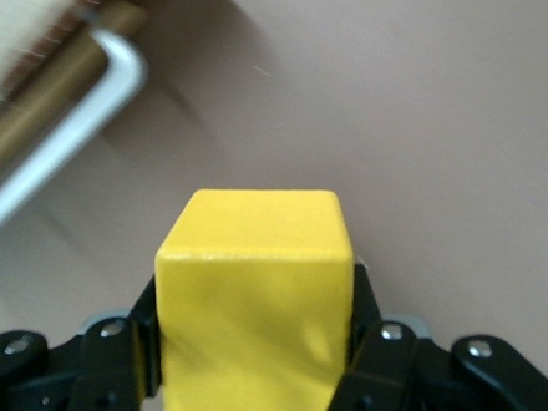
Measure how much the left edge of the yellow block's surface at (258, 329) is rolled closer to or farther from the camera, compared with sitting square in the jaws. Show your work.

Normal (right, down, forward): [-0.09, 0.27, -0.96]
Line between the fingertips: [1.00, -0.01, -0.04]
Result: 3 degrees farther.

